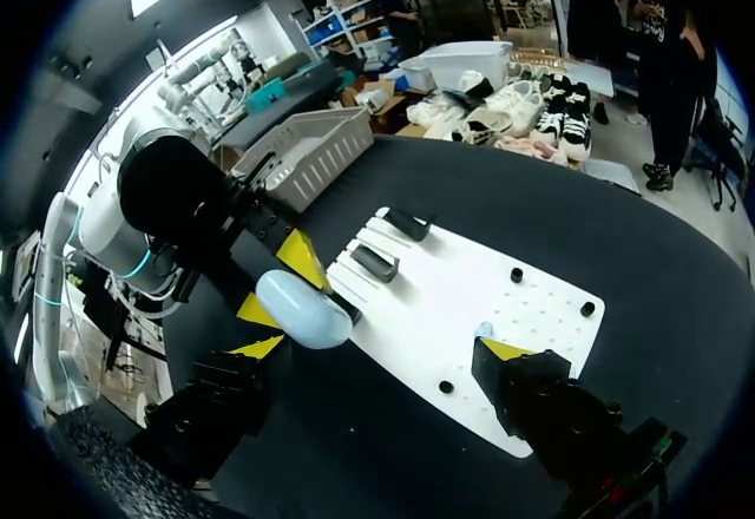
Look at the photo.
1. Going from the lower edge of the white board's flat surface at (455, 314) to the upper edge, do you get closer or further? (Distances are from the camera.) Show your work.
Normal (right, down, forward): (-0.38, -0.52, -0.76)
Result: Further.
